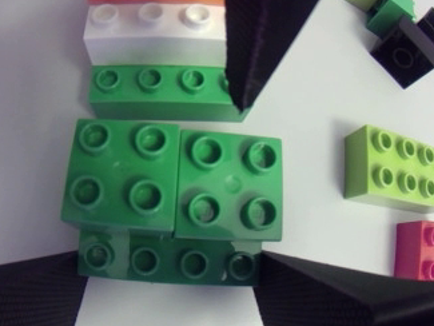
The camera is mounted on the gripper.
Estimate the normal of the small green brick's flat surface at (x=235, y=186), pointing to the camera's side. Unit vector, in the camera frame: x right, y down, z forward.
x=0.14, y=-0.29, z=-0.95

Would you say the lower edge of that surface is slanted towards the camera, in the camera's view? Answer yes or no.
yes

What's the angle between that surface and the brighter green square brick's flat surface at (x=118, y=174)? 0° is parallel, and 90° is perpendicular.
4 degrees

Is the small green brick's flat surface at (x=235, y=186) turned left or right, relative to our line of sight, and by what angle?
right by 12 degrees

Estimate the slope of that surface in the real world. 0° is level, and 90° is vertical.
3 degrees

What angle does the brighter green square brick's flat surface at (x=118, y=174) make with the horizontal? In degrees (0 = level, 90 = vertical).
7 degrees

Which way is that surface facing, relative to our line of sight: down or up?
up

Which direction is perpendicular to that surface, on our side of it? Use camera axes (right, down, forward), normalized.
x=0.10, y=-0.33, z=-0.94

